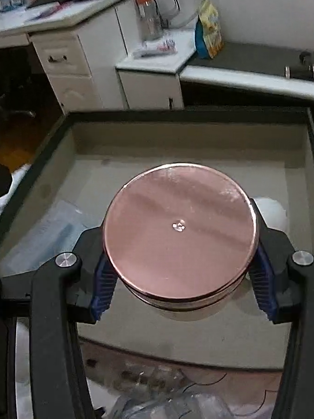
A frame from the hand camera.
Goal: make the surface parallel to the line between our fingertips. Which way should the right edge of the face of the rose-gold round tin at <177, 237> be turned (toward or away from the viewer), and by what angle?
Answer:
turn it away from the viewer by 4°
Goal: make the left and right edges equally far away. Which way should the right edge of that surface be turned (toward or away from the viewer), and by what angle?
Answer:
turn it away from the viewer by 5°
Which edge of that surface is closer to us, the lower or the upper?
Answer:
lower
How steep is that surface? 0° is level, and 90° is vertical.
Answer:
8°
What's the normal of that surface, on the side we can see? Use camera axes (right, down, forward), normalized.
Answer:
(-0.14, -0.45, -0.88)
